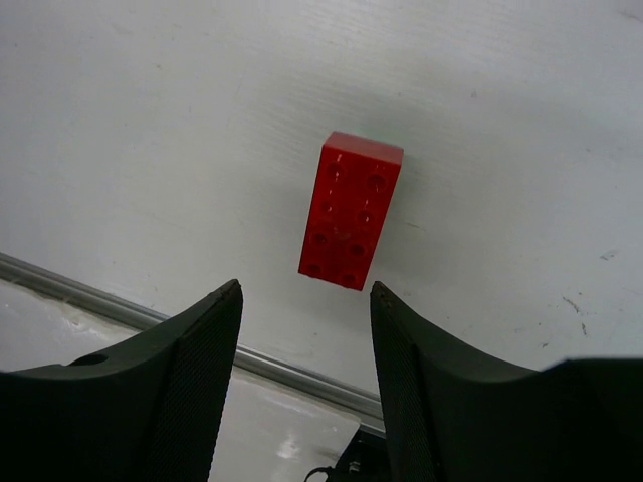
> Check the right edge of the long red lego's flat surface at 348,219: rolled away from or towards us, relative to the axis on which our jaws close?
towards
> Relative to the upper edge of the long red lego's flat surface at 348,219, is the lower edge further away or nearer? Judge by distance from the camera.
further away
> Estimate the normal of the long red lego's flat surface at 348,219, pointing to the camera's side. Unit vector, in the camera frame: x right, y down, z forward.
(-0.21, 0.47, -0.86)
